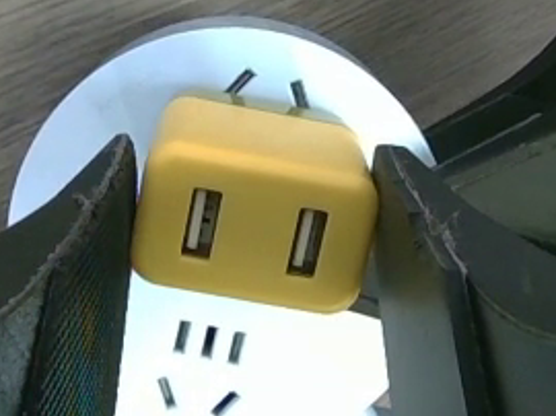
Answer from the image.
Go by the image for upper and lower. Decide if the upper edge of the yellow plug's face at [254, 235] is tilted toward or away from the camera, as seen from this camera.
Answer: Toward
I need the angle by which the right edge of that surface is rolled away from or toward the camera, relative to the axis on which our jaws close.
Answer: 3 degrees away
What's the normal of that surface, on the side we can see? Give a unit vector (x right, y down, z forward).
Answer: [0.07, 0.32, -0.95]
